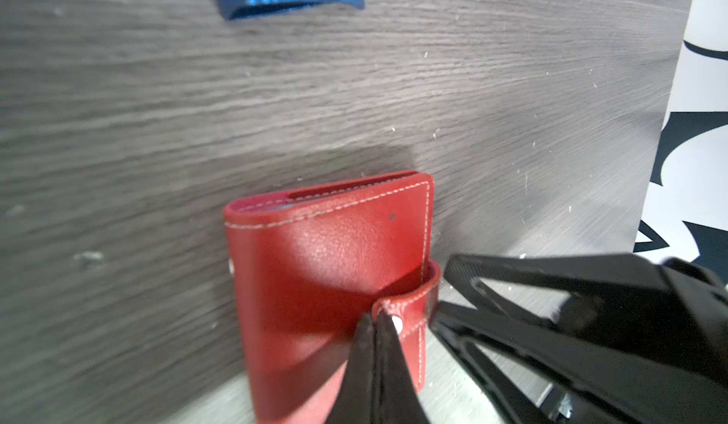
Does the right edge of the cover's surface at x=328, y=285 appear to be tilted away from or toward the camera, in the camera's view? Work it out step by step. Normal (right, down, forward): [0.53, 0.30, -0.80]
Result: away
